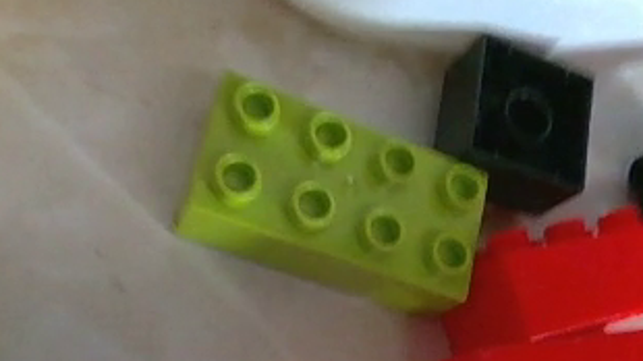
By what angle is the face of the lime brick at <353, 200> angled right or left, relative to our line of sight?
23° right
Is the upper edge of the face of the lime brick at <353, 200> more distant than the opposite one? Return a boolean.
true
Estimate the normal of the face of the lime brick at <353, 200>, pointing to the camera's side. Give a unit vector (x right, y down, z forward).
(0.33, -0.35, -0.88)
